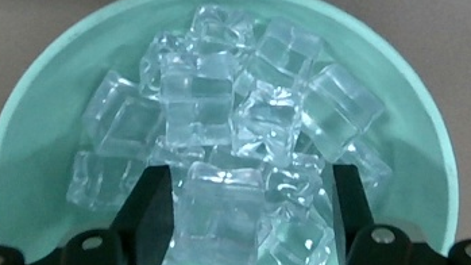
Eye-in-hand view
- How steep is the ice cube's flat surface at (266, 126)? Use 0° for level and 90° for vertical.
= 4 degrees
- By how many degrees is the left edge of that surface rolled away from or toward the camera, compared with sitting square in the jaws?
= Toward by 4 degrees
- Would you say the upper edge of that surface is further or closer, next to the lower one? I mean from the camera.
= Closer
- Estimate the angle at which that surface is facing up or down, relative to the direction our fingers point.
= Down by 1 degree
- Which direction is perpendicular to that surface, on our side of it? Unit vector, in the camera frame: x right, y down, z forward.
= [-0.02, 0.37, -0.93]
